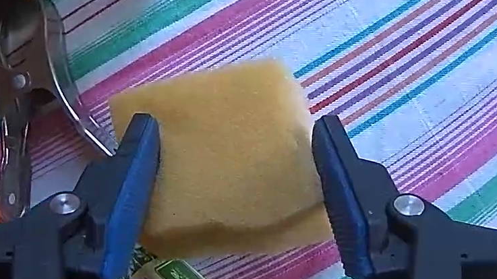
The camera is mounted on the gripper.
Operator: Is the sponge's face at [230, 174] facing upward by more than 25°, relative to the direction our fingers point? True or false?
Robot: true
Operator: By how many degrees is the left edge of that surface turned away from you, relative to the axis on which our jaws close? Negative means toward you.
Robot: 0
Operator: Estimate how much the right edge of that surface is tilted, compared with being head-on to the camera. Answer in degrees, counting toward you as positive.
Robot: 0
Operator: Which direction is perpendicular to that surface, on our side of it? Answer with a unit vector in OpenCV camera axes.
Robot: [0.04, -0.11, -0.99]
